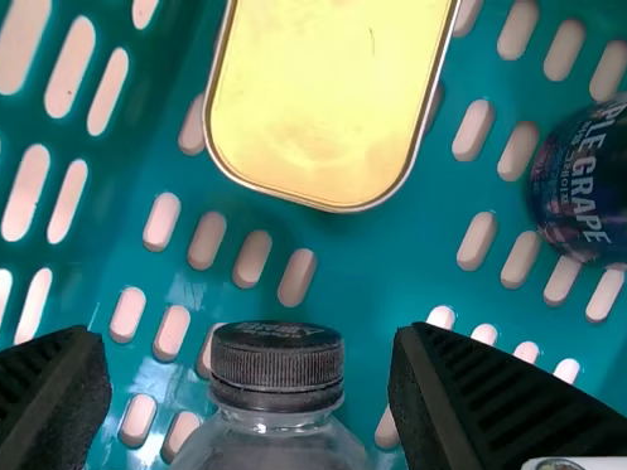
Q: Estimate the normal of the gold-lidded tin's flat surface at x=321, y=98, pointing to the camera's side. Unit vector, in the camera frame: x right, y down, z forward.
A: (0.10, 0.03, -1.00)
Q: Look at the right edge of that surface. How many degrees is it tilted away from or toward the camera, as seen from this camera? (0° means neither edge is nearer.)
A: away by 6 degrees
